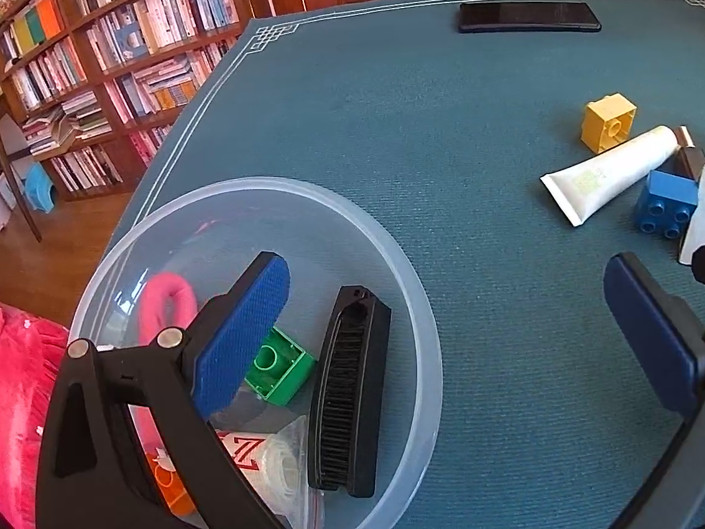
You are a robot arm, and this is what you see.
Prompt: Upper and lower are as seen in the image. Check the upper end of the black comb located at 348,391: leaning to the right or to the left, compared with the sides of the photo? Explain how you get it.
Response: Ends: upper 366,287; lower 334,493
Result: To the right.

